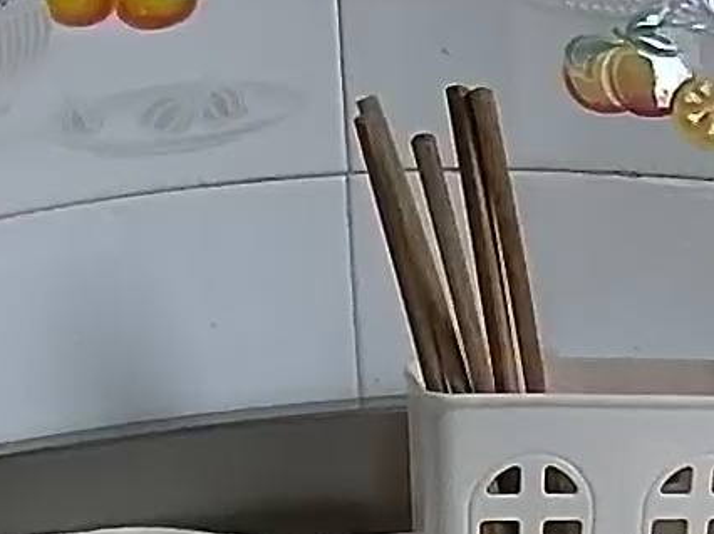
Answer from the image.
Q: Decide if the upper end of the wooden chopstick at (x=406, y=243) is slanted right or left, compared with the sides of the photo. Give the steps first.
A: Ends: upper (x=361, y=98); lower (x=448, y=392)
Result: left
